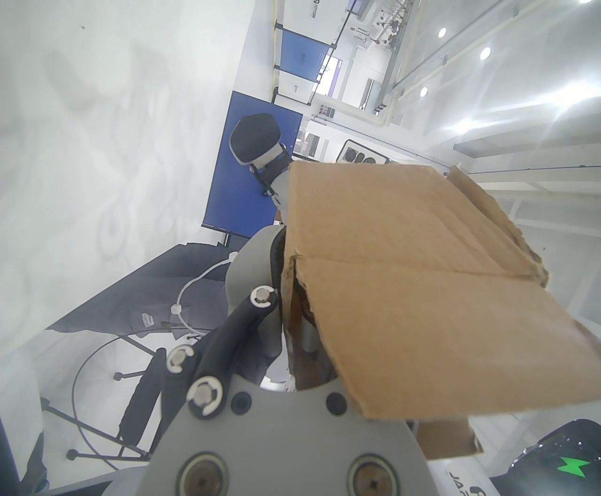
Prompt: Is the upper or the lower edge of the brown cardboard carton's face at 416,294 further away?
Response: upper

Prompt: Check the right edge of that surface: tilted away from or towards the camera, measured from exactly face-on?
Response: away

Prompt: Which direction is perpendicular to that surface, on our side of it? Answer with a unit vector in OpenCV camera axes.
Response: (0.08, -0.66, -0.75)

